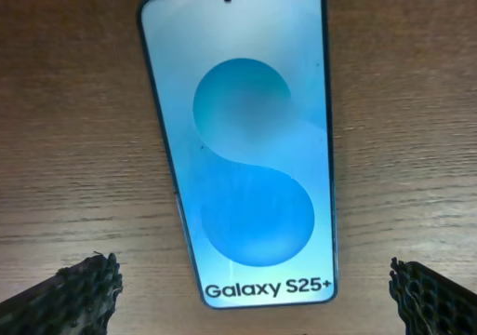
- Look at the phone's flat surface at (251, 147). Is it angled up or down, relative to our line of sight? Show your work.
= Normal (right, down, forward): (-0.11, 0.34, -0.93)
Result: Down
